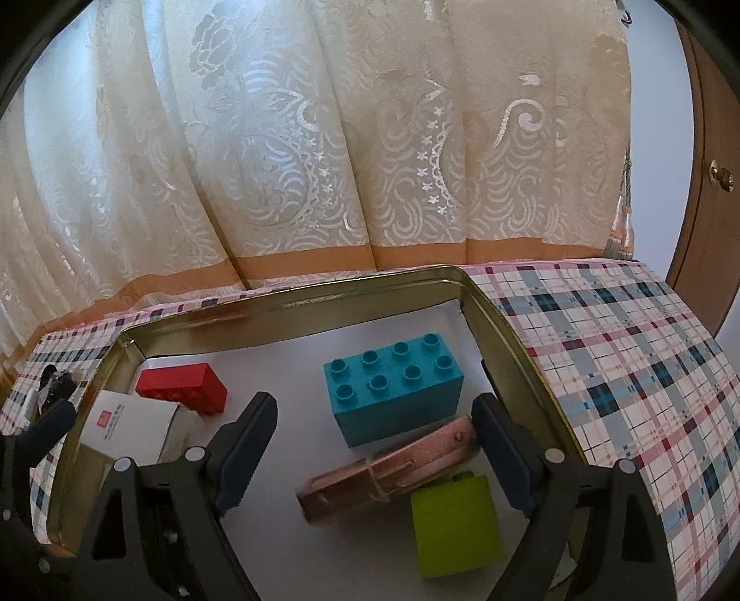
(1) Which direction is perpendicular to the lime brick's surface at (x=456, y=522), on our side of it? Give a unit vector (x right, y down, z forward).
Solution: [-0.13, -0.80, -0.59]
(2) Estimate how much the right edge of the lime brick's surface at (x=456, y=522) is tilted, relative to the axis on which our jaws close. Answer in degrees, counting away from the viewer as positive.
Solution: -7
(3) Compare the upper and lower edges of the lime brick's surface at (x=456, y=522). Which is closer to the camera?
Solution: The lower edge
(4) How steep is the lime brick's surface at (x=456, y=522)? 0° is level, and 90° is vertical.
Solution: 3 deg
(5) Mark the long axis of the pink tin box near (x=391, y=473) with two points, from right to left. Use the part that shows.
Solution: (x=478, y=431) and (x=299, y=505)
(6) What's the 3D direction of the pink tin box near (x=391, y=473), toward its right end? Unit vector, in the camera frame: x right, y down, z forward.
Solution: [0.93, -0.32, 0.20]
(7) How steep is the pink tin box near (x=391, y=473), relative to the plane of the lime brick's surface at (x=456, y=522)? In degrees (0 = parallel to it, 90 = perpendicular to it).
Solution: 1 deg
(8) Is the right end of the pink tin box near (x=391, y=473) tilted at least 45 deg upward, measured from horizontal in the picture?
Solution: No
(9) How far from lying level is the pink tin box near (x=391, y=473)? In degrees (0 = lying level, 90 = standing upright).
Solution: 3 deg
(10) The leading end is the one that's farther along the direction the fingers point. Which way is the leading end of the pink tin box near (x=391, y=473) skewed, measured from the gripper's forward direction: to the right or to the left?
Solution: To the right
